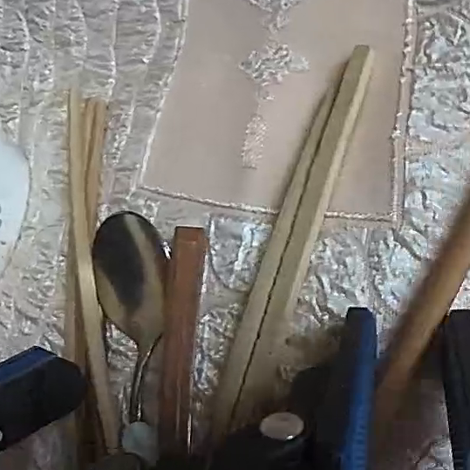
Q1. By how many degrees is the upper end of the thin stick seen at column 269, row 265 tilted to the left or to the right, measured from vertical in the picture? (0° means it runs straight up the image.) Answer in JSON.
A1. {"direction": "right", "degrees": 18}

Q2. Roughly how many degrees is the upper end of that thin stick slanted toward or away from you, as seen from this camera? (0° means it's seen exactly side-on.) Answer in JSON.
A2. {"direction": "away", "degrees": 5}

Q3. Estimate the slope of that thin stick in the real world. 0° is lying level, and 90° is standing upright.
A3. 1°

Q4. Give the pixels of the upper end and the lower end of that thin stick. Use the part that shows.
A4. column 332, row 89 and column 214, row 443

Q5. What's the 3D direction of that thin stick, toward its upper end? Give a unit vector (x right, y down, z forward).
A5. (0.34, -0.93, 0.11)

